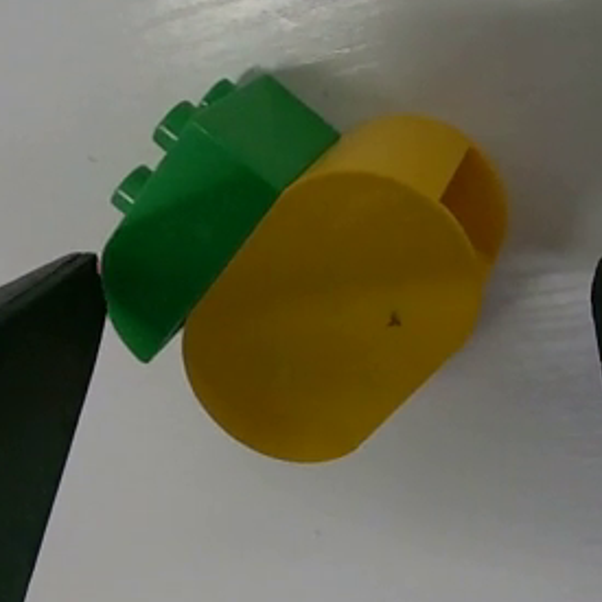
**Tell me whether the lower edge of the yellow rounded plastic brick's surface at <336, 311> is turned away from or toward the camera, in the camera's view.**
away

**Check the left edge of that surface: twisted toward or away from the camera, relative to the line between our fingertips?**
away

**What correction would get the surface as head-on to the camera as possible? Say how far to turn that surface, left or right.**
turn it 20° right

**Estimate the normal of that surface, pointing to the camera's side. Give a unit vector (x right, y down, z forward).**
(-0.33, 0.47, -0.82)

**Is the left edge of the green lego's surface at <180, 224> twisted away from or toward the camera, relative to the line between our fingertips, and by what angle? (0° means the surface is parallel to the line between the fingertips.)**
16° away

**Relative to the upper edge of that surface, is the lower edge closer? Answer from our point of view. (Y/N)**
N

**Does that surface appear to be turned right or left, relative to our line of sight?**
left

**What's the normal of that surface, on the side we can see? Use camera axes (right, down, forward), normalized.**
(-0.35, 0.43, -0.83)

